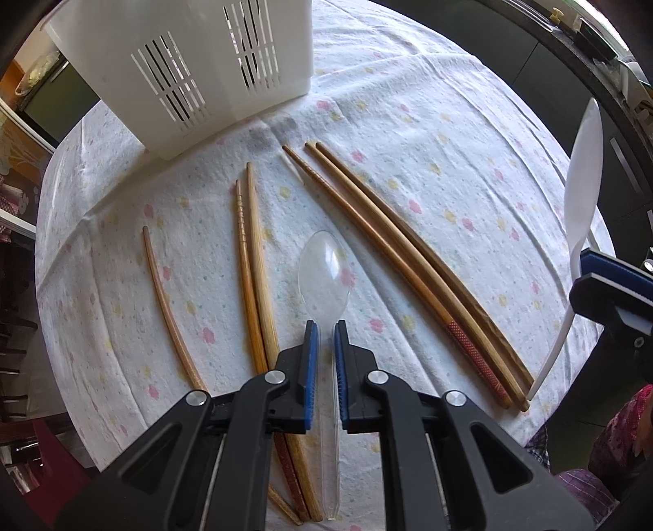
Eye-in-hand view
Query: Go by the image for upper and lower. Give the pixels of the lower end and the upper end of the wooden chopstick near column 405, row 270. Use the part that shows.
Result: column 509, row 406 and column 283, row 145
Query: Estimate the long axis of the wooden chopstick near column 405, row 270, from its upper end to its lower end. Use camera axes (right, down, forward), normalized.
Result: (0.65, 0.74, -0.15)
